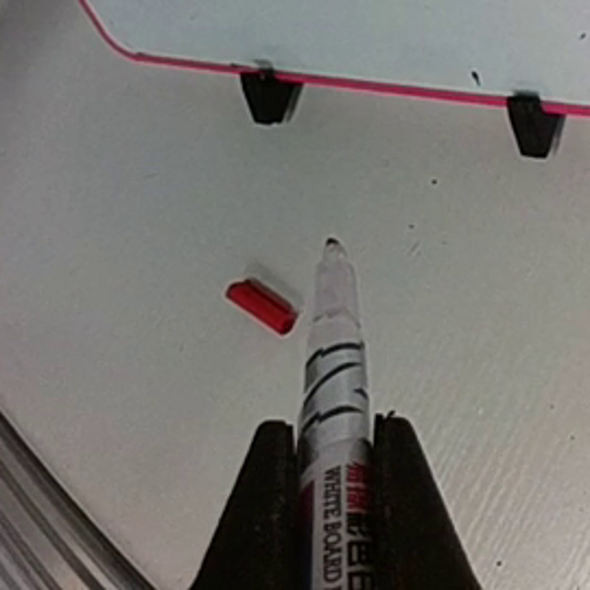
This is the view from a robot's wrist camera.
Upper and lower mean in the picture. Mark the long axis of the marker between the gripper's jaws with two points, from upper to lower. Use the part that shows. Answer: 339,241 and 329,589
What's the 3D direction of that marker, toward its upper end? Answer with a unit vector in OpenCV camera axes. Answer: [0.07, -0.50, 0.86]
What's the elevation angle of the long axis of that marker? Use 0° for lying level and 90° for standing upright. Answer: 42°.
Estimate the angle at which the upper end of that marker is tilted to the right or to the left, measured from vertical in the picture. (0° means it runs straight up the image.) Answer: 2° to the right.
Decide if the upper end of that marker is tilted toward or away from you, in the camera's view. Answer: Away from me.
